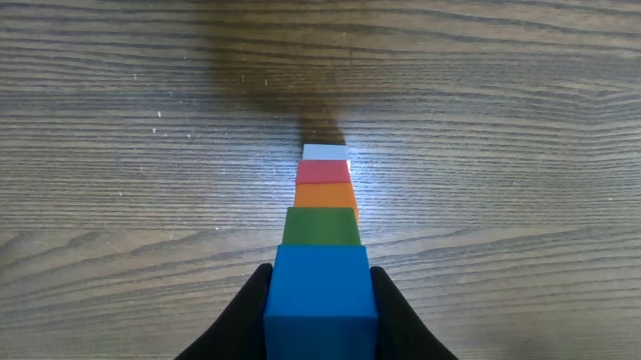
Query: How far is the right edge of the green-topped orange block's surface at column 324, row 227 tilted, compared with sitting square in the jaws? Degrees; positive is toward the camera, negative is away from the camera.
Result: 3
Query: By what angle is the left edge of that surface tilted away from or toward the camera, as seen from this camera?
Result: 3° away from the camera
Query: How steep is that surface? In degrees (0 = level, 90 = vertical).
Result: 85°
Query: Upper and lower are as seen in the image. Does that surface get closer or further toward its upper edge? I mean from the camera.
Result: Further
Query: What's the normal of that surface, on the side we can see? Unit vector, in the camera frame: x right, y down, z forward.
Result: [-0.04, -0.88, -0.47]
